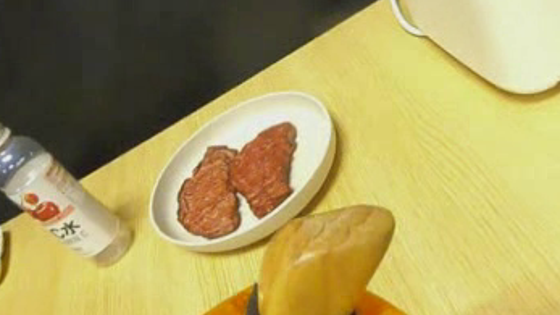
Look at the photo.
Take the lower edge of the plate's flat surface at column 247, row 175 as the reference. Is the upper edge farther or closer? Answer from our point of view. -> Farther
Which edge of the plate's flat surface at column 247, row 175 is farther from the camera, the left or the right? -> Left
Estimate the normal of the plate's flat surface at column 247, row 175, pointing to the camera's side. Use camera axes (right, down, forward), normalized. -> (-0.53, -0.65, -0.55)
